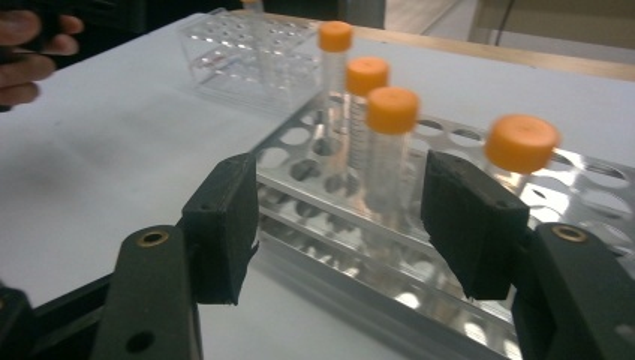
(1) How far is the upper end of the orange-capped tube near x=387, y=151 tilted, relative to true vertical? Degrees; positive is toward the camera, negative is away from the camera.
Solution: 1
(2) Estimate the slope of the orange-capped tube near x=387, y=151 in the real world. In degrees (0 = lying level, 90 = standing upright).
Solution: 89°
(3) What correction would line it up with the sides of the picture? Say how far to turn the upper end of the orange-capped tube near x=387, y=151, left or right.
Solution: Turn it 8° left
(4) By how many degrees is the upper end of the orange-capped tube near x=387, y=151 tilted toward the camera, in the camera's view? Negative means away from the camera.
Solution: 42
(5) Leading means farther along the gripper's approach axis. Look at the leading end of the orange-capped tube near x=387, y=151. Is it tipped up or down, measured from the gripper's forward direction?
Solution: Down
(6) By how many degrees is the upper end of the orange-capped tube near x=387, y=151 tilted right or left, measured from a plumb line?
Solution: 1° right
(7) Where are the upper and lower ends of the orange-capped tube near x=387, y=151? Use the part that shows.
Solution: x=396, y=88 and x=378, y=212
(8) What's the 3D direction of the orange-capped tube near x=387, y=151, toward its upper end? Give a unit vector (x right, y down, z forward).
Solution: [-0.04, -0.70, -0.71]
